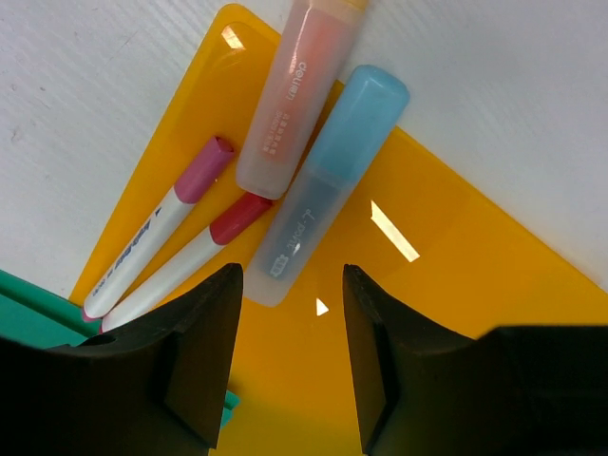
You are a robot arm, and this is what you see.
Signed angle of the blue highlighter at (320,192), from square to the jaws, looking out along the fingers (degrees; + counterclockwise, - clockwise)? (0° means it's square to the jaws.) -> -29
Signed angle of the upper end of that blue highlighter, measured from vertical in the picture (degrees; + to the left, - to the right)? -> -30
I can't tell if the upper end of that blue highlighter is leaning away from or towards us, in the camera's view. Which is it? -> Towards us.
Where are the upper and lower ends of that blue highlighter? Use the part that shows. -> (389,74) and (255,302)
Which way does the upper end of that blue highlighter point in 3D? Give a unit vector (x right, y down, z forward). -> (0.46, -0.77, -0.45)
